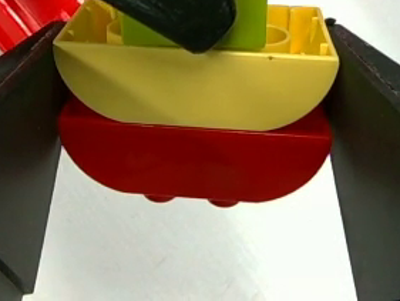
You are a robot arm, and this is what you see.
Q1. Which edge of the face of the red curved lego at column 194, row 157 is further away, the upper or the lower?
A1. the lower edge

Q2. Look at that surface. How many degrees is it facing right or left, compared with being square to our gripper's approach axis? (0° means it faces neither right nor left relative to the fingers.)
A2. 4° left

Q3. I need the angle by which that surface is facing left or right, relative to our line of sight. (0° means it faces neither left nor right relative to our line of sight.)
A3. 5° left

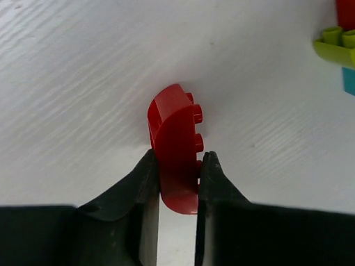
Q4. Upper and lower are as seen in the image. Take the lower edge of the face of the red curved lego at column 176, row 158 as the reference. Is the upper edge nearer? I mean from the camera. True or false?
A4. true

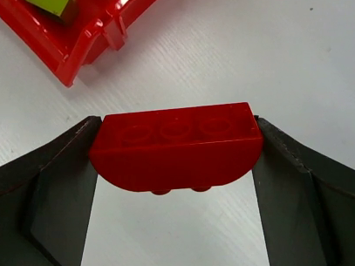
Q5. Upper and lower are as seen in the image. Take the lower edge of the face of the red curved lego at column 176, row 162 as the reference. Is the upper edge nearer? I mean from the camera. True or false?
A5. true

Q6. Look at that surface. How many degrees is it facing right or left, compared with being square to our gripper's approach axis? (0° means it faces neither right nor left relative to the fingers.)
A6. 1° right

